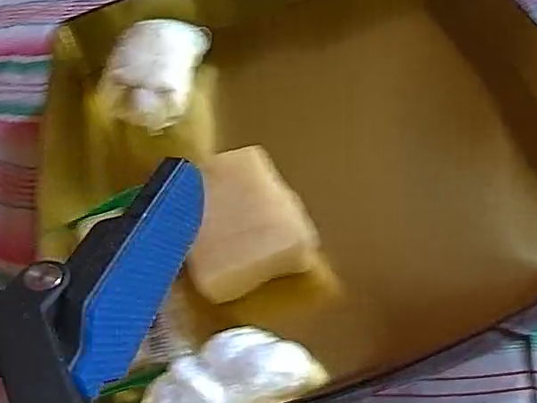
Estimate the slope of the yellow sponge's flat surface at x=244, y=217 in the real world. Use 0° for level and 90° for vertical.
2°
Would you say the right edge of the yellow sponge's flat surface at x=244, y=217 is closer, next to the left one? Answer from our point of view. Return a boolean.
true
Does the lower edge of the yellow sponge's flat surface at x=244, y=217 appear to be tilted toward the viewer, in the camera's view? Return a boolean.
true
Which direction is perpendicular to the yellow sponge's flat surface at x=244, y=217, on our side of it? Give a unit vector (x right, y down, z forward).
[-0.25, -0.51, -0.82]
